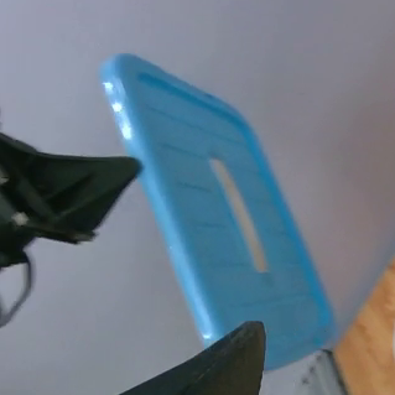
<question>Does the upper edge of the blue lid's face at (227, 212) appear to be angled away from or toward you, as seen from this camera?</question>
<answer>Away.</answer>
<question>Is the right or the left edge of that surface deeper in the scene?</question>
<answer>Right.</answer>
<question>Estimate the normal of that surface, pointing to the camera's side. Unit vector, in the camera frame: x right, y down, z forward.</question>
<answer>x=0.65, y=-0.54, z=-0.54</answer>
